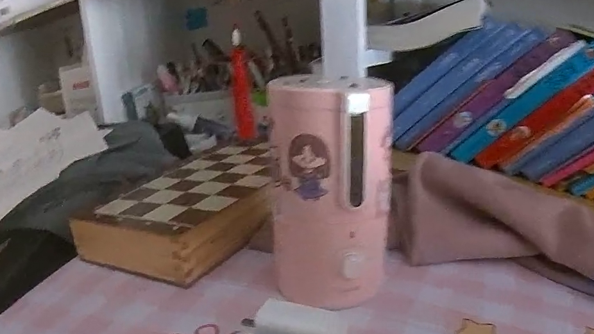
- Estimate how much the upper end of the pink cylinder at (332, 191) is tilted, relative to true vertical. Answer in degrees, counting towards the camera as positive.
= -1
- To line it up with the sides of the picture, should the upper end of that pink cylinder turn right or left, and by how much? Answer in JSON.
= {"turn": "none", "degrees": 0}
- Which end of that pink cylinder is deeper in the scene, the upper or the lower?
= lower
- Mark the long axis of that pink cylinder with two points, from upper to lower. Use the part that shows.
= (331, 76) and (331, 308)
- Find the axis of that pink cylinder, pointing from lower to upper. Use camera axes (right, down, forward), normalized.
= x=-0.03, y=-0.95, z=-0.30
